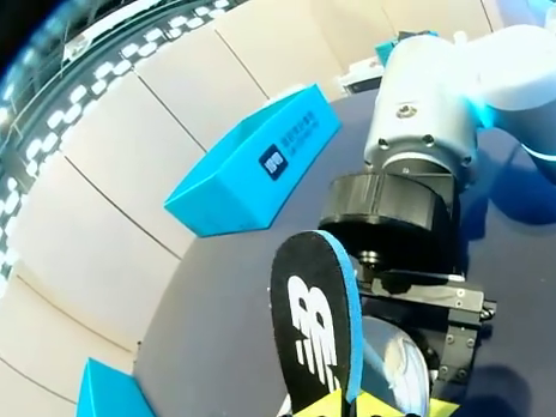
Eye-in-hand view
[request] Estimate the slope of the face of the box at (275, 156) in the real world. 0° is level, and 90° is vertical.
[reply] 89°
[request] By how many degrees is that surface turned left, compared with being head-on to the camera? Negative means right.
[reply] -42
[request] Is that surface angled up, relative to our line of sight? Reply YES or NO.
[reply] YES
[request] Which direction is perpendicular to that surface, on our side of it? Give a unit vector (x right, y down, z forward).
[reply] (0.66, -0.10, -0.75)
